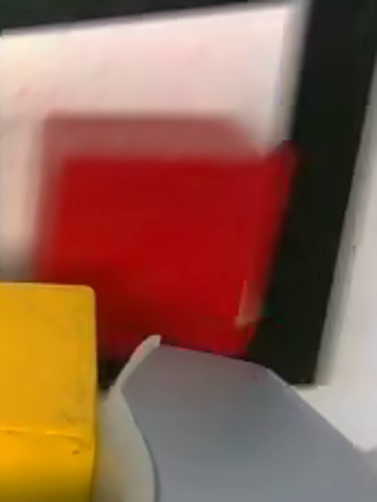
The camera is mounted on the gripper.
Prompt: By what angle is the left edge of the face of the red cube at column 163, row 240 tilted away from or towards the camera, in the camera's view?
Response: Towards the camera by 9°

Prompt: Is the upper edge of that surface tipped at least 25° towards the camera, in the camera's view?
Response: No

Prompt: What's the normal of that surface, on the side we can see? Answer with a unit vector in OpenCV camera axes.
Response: [0.18, 0.29, -0.94]

